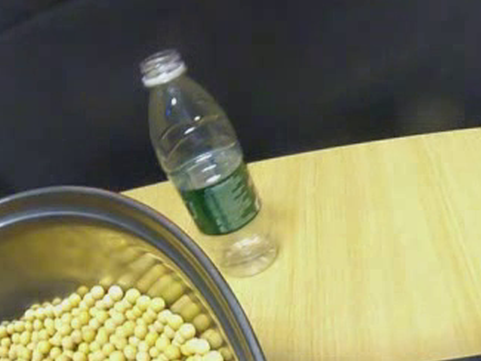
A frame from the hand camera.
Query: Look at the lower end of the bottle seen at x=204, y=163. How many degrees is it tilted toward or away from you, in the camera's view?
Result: 17 degrees away from me
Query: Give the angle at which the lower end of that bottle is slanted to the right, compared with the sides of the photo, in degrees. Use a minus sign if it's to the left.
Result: 25
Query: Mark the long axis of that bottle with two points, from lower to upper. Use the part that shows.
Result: x=258, y=272 and x=154, y=53
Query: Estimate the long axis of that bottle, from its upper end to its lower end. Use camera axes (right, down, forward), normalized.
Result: [0.35, 0.87, 0.34]
